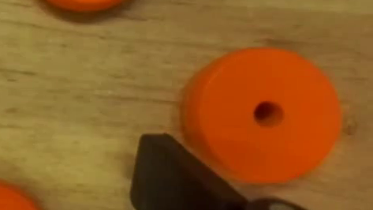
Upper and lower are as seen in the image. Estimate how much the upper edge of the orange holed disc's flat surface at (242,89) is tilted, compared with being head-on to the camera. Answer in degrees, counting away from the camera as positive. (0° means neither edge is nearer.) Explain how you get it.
Normal (right, down, forward): (0.35, 0.00, -0.94)
Result: 2
